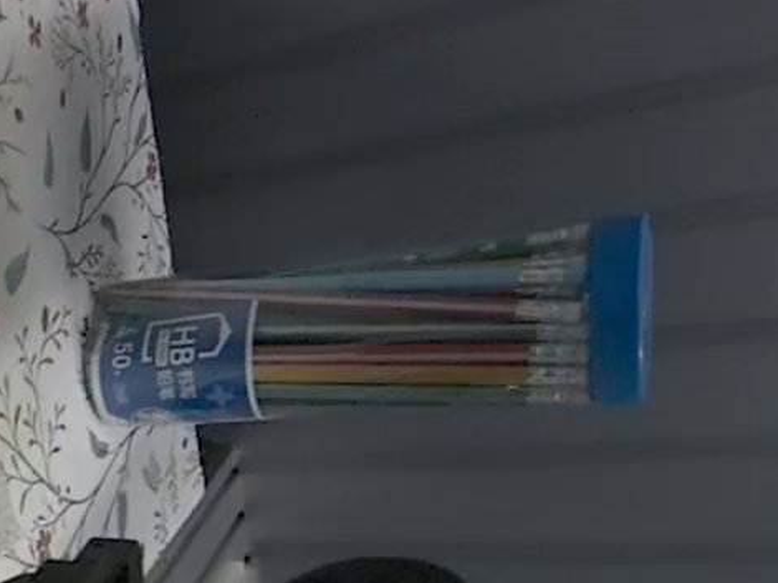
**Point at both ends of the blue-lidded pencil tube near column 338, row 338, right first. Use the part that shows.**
column 651, row 303 and column 88, row 367

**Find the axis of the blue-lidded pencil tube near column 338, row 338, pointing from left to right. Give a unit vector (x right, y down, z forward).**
(0.98, -0.09, -0.16)

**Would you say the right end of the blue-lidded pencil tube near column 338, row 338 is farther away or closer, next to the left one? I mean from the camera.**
closer

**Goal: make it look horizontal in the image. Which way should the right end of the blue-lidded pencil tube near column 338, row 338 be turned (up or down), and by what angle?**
turn it 7 degrees down

